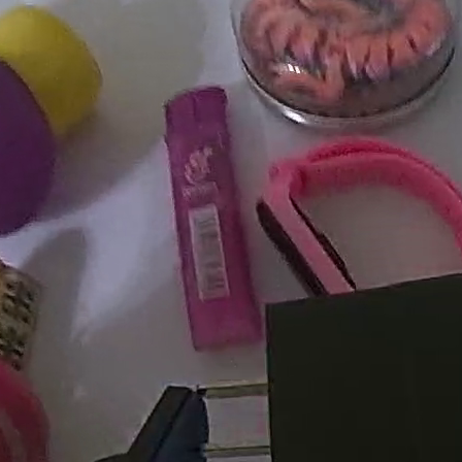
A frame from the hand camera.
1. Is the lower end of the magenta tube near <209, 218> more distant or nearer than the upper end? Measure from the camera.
nearer
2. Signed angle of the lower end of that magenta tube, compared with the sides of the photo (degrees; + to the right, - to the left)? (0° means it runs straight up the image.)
7
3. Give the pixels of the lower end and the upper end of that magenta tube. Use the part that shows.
<228, 347> and <194, 88>
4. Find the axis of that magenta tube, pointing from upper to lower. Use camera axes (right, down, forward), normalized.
x=0.13, y=0.91, z=-0.39
